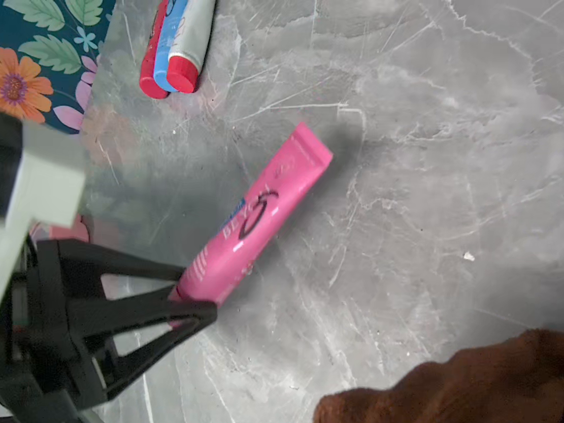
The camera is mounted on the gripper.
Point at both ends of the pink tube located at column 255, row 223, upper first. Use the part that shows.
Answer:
column 318, row 138 and column 191, row 307
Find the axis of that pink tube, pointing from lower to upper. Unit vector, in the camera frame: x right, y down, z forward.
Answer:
x=0.62, y=-0.74, z=-0.24
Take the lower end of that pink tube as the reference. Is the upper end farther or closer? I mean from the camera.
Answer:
closer
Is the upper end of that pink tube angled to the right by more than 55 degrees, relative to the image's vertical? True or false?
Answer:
false
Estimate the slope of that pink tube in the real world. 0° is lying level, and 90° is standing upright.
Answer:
0 degrees
